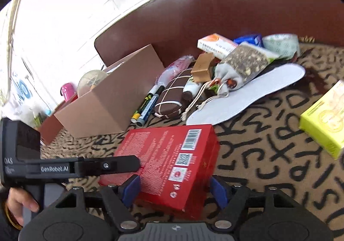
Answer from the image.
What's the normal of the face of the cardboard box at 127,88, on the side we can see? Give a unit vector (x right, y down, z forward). x=0.83, y=-0.10, z=-0.55
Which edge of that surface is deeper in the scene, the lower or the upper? Upper
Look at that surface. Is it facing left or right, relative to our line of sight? Right
